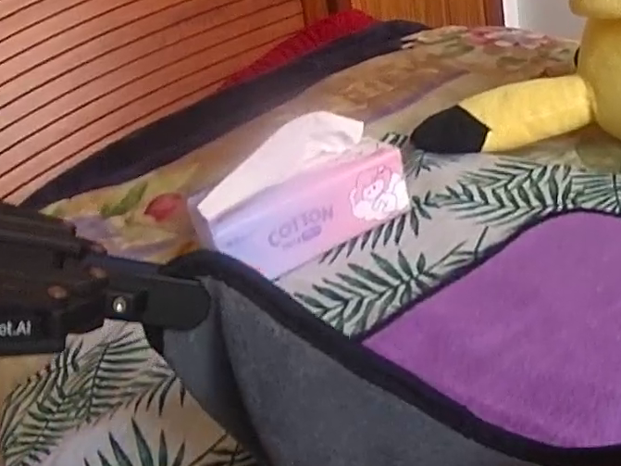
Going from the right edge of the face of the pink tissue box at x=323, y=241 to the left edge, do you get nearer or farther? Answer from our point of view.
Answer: nearer
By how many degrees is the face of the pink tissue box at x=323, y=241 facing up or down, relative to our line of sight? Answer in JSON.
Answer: {"direction": "down", "degrees": 17}
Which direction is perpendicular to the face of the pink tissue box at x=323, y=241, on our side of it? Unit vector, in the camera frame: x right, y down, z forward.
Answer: (0.36, 0.27, -0.89)
